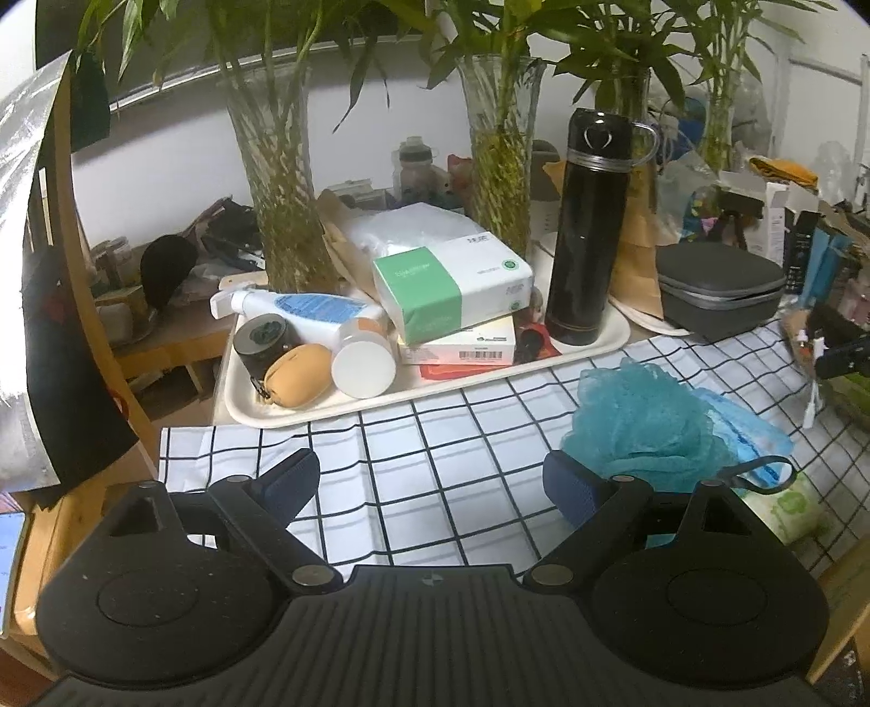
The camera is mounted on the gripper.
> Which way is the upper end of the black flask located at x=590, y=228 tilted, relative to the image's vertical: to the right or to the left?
Right.
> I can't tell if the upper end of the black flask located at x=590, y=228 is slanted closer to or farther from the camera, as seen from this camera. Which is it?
Closer.
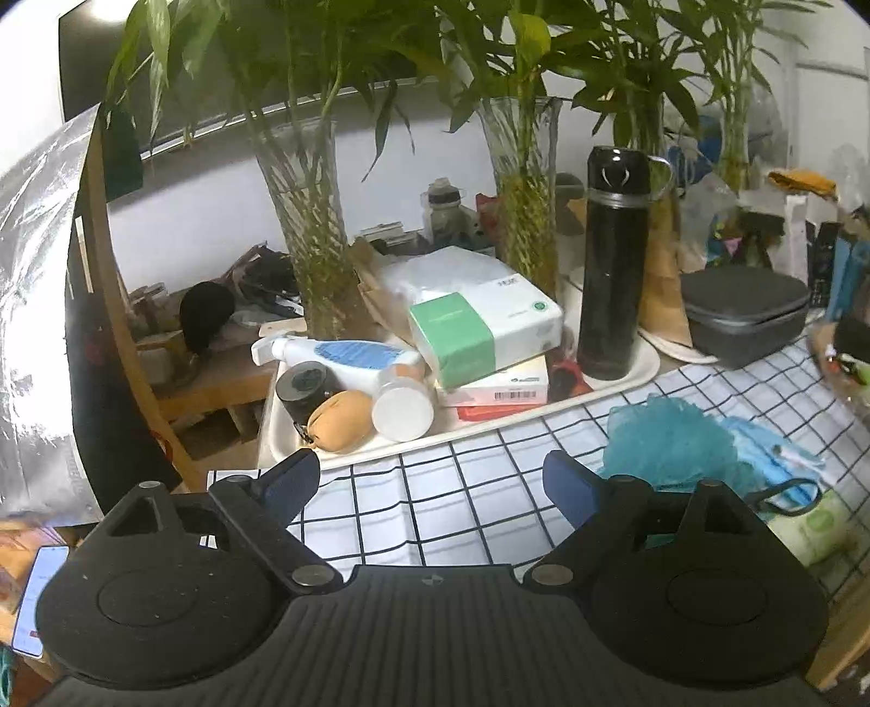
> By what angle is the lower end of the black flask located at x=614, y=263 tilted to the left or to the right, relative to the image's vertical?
5° left.
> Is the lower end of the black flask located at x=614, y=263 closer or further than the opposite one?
Further.
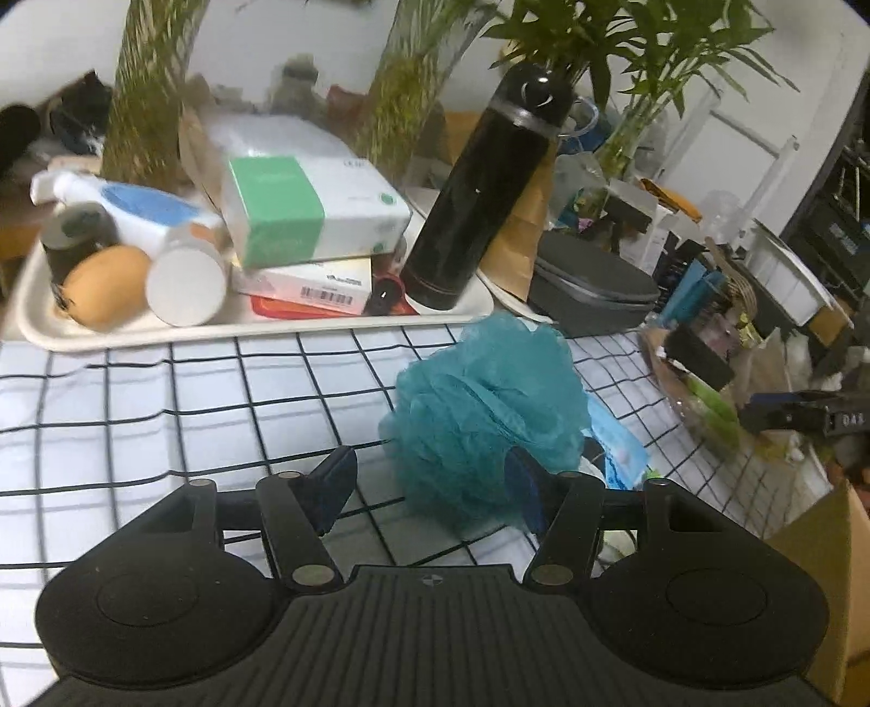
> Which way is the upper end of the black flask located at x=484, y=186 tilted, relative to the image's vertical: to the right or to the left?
Right.
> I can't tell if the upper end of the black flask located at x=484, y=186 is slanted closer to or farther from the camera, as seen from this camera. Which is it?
Closer.
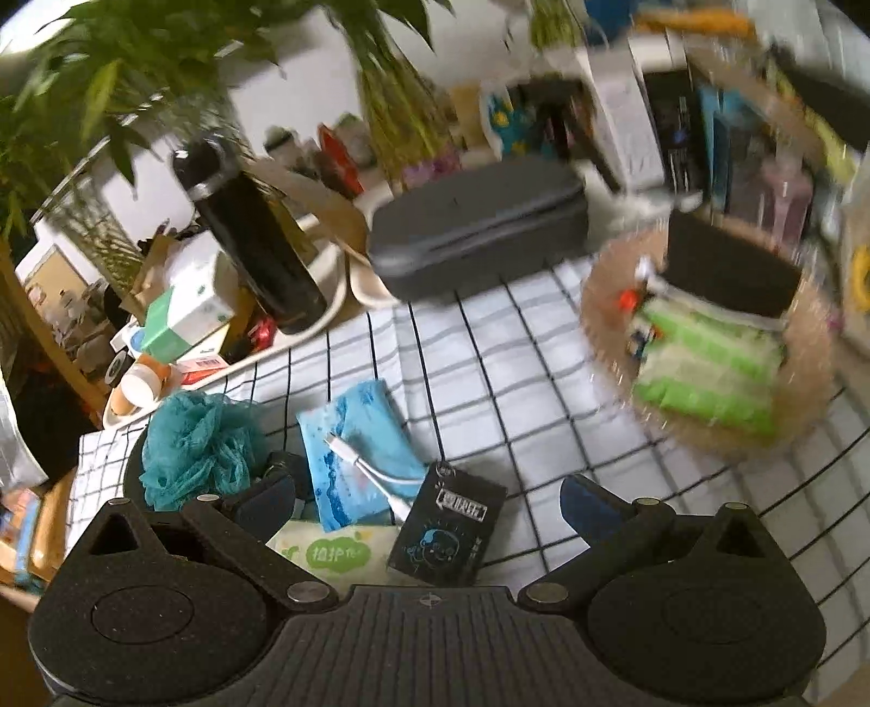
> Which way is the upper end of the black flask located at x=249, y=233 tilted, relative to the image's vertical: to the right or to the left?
Left.
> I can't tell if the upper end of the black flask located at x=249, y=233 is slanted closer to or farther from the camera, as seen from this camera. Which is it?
Closer.
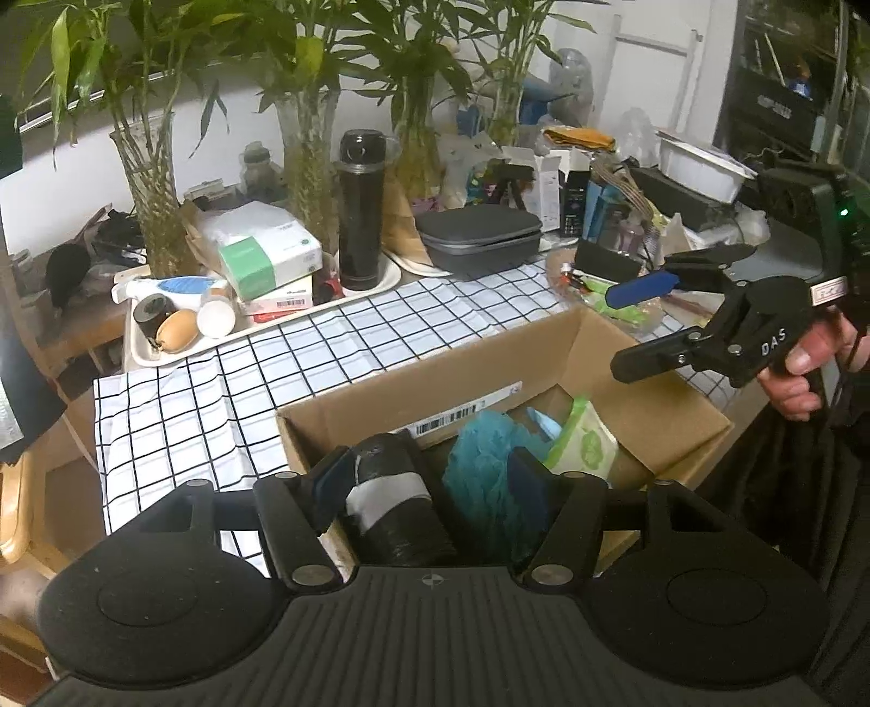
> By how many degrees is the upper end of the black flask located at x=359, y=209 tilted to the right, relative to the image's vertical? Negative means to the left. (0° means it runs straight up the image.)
1
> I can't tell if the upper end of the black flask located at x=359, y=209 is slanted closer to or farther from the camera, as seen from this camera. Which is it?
Closer.
